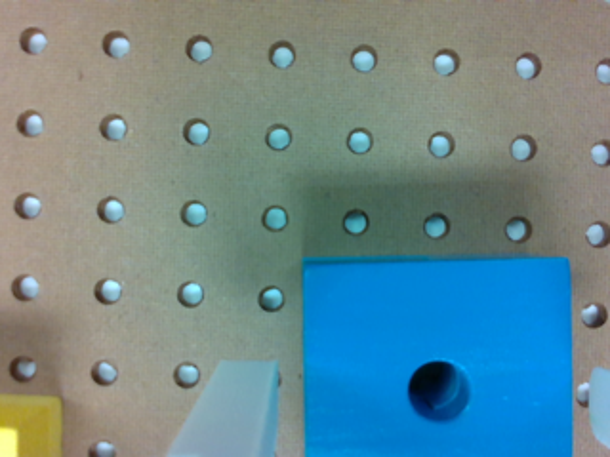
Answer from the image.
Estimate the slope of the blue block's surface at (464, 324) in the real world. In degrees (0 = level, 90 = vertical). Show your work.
Normal (right, down, forward): x=0.01, y=0.03, z=-1.00
Up: x=0.01, y=0.03, z=-1.00
Result: 0 degrees

